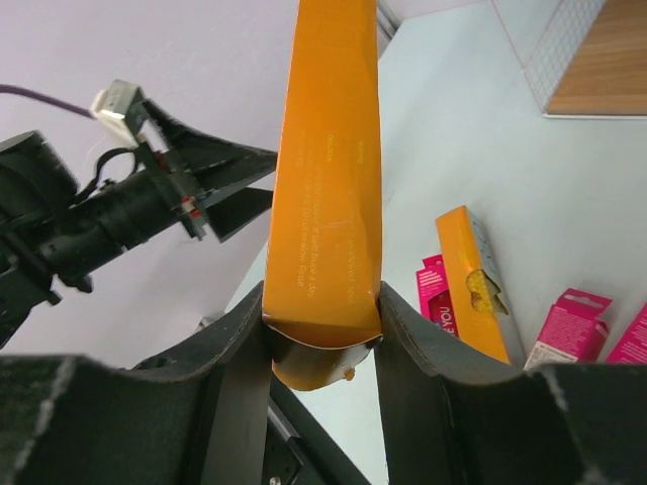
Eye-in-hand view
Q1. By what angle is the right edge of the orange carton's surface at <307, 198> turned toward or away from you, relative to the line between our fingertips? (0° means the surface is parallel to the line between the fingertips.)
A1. 7 degrees away

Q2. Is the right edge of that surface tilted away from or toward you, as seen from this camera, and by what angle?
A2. 4 degrees away

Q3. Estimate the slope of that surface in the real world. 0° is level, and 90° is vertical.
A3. 48 degrees

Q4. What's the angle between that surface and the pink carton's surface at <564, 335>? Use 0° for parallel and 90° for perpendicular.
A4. 47 degrees

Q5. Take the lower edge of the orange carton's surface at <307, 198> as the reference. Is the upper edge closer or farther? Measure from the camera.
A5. Farther

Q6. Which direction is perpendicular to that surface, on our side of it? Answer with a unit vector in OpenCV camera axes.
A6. [0.09, -0.42, -0.90]

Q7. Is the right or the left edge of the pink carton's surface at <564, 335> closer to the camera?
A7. Right

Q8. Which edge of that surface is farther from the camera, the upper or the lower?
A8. Upper

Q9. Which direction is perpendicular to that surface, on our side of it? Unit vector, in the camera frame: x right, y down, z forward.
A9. [-0.65, -0.45, -0.61]

